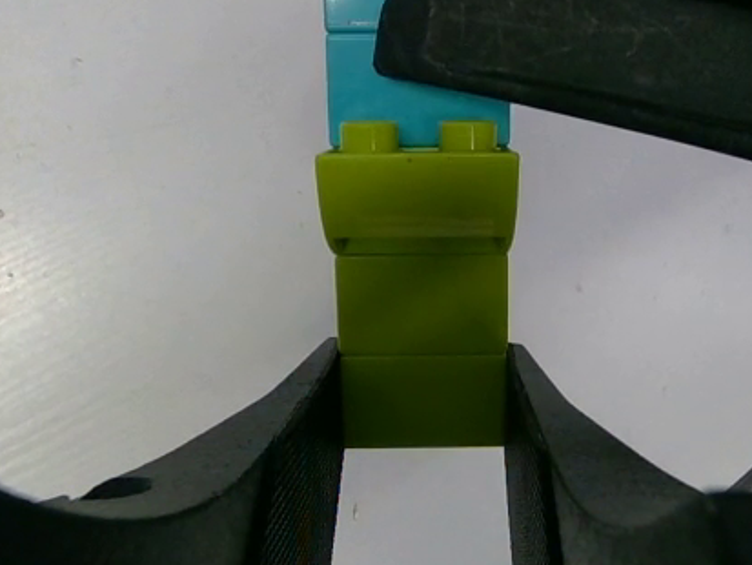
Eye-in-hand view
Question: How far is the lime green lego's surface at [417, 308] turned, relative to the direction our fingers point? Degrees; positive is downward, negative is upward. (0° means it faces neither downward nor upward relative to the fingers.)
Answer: -34

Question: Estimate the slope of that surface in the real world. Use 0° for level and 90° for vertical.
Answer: 27°

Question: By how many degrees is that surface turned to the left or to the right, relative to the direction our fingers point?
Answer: 5° right

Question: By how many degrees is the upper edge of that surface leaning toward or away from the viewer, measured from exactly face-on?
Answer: 20° toward

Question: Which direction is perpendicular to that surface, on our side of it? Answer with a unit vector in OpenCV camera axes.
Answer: x=-0.04, y=0.30, z=-0.95

